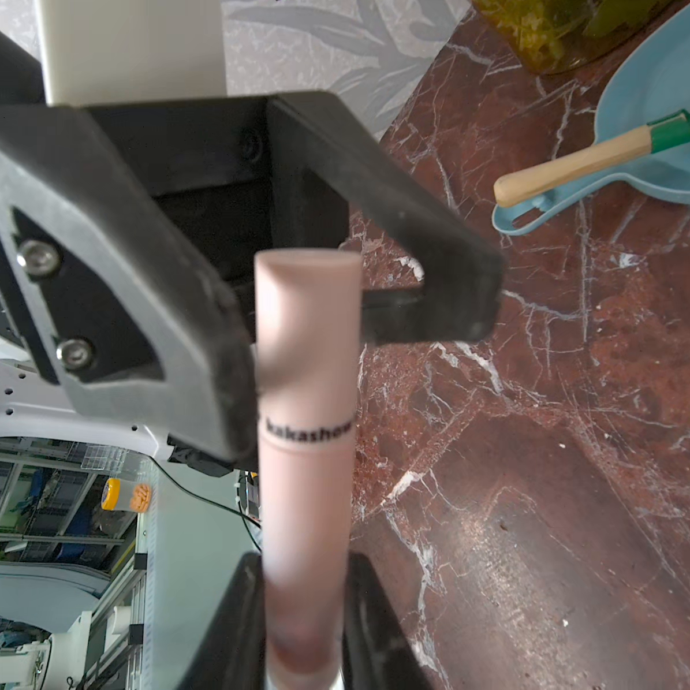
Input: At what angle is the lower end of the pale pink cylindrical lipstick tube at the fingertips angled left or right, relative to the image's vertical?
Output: 1° left
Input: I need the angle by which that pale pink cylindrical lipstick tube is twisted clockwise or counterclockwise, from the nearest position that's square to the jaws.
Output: 0°
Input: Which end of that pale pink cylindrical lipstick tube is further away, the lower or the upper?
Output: Lower
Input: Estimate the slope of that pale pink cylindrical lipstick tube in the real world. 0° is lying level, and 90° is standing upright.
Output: 26°
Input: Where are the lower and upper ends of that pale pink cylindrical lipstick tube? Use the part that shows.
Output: (304, 689) and (311, 249)
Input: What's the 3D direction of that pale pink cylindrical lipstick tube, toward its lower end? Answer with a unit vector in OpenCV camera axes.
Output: (-0.04, 0.96, 0.29)
